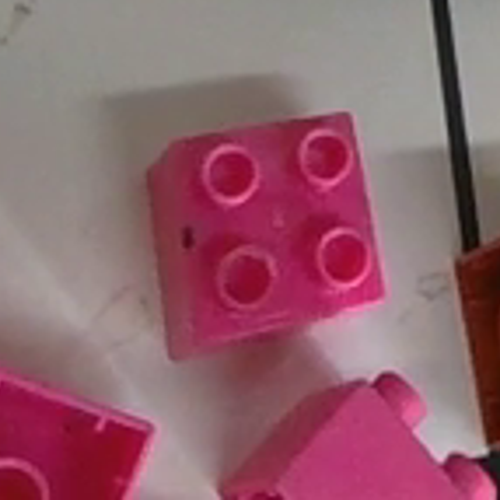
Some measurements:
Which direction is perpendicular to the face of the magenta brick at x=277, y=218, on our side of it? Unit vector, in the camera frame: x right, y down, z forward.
(0.19, -0.13, -0.97)
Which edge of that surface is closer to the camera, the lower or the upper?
Lower.
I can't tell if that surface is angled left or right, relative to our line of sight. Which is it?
Right.
